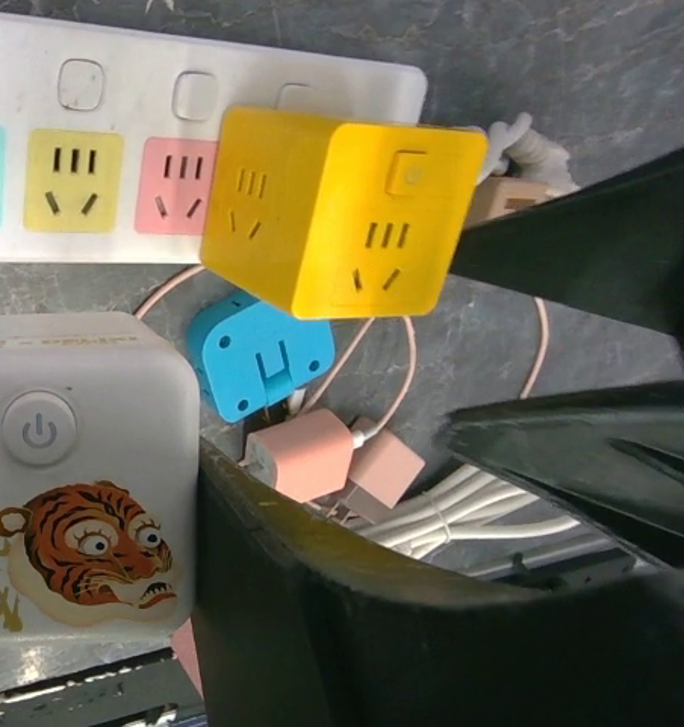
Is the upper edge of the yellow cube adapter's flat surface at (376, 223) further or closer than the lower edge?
Closer
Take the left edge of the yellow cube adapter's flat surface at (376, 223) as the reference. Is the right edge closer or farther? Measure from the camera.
Farther
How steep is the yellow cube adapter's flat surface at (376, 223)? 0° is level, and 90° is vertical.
2°
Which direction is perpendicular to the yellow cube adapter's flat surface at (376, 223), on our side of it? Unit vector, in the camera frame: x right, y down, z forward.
[0.62, 0.40, -0.68]
